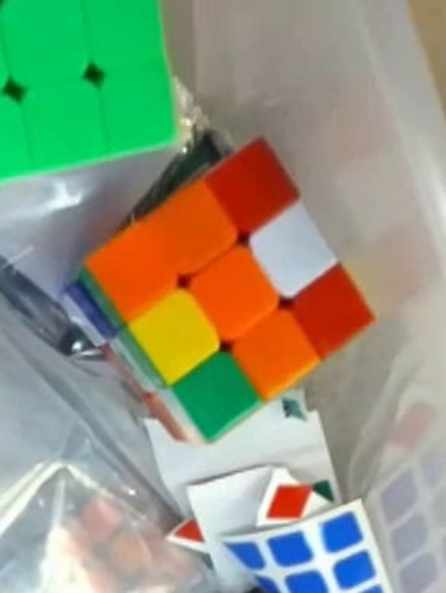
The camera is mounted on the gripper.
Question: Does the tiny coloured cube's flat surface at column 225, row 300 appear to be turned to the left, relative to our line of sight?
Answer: no

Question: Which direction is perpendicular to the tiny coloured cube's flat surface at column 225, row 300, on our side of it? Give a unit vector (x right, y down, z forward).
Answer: (0.23, -0.03, -0.97)

